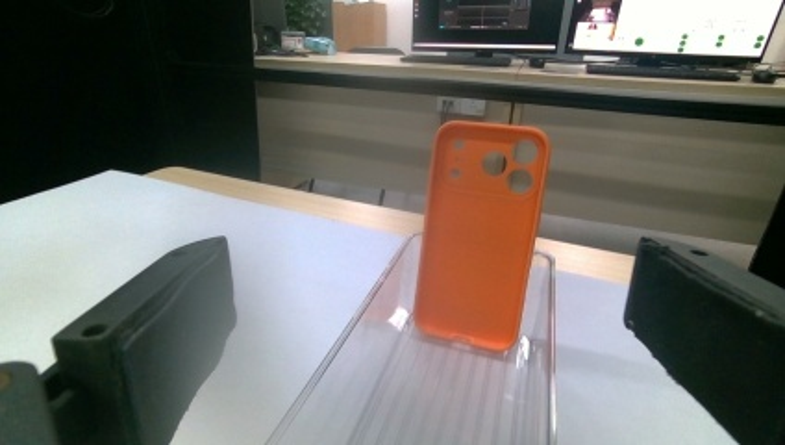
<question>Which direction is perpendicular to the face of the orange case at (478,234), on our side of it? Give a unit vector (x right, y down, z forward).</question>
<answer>(-0.28, 0.14, -0.95)</answer>
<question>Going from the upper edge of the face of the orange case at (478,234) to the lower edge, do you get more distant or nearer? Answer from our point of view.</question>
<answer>more distant</answer>
